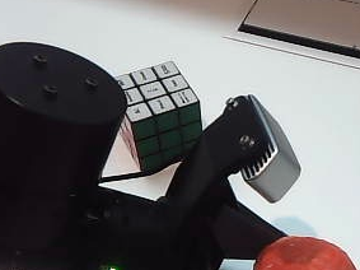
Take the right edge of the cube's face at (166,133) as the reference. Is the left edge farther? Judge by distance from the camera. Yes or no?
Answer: no
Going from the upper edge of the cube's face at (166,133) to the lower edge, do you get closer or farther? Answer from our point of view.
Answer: farther
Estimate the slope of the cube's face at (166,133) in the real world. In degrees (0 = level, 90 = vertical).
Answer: 89 degrees
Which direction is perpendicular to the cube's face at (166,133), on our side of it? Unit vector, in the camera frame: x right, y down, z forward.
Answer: [0.33, 0.62, -0.71]
